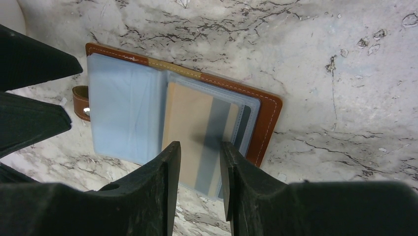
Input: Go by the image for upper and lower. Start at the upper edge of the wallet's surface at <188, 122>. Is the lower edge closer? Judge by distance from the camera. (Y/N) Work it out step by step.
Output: Normal (right, down, forward): (-0.34, 0.36, -0.87)
Result: N
